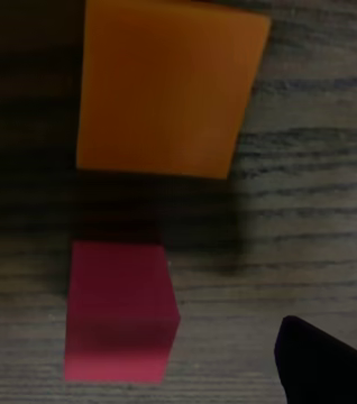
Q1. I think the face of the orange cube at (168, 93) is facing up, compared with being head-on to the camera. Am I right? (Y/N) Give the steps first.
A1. Normal (right, down, forward): x=0.17, y=0.53, z=-0.83
Result: N

